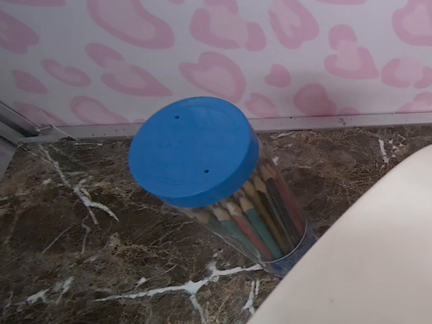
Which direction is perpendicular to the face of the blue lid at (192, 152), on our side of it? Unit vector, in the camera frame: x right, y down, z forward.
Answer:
[-0.45, -0.42, -0.79]
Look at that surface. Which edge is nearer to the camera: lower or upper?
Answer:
Lower.
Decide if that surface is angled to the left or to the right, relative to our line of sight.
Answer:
Left.
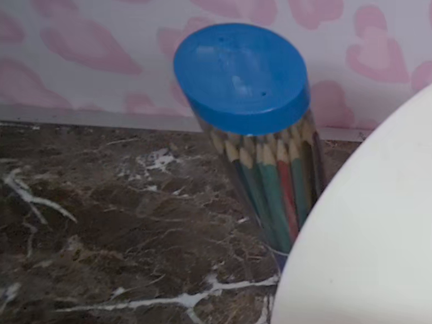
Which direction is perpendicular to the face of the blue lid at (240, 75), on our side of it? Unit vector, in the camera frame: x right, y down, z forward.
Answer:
[-0.27, -0.62, -0.73]
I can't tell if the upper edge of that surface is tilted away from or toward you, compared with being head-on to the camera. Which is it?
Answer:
Away.
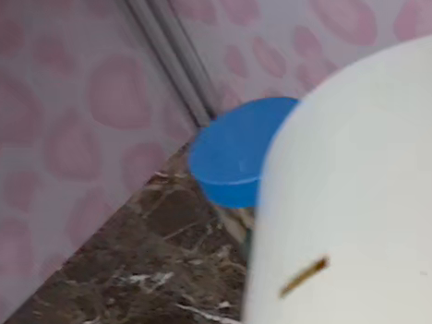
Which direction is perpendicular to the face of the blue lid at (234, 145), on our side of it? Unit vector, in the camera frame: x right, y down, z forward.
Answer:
[-0.43, -0.73, -0.52]
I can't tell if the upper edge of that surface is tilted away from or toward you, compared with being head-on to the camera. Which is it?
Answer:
Away.
